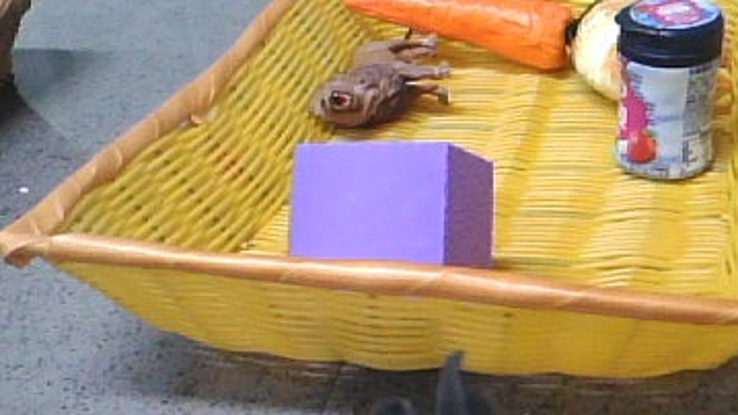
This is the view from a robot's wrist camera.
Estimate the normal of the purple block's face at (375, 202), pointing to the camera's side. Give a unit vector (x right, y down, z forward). x=-0.30, y=-0.28, z=-0.91
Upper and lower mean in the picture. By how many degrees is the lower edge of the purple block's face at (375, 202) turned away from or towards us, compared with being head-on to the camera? 17° towards
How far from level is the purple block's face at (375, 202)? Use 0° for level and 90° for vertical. 43°
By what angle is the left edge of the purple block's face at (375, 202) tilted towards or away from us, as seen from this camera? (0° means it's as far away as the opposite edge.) 18° away
